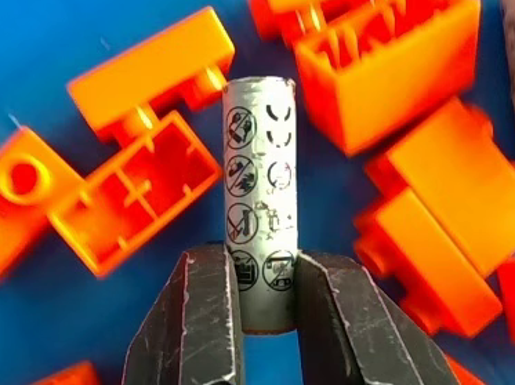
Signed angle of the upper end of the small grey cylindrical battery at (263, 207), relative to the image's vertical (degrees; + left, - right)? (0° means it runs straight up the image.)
1
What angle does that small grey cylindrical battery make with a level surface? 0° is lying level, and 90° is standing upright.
4°
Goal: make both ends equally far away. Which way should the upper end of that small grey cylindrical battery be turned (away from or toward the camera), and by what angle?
turn it 3° toward the camera
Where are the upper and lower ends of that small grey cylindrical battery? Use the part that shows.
(261, 77) and (265, 333)
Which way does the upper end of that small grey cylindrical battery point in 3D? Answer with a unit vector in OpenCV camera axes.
x=-0.02, y=-1.00, z=0.08
